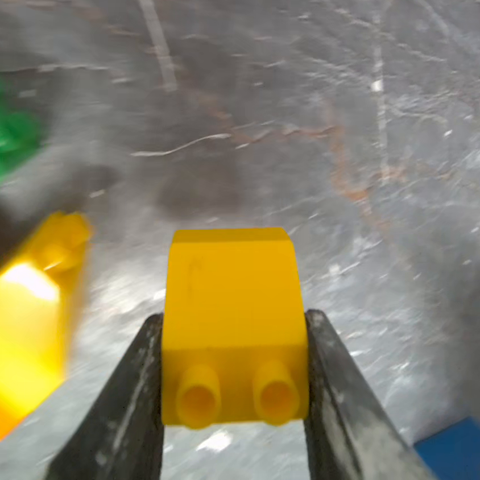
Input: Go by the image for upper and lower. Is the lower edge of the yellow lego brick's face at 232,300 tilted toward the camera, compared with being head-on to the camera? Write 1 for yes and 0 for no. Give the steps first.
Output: Normal (right, down, forward): (0.10, -0.41, -0.91)
Result: 1
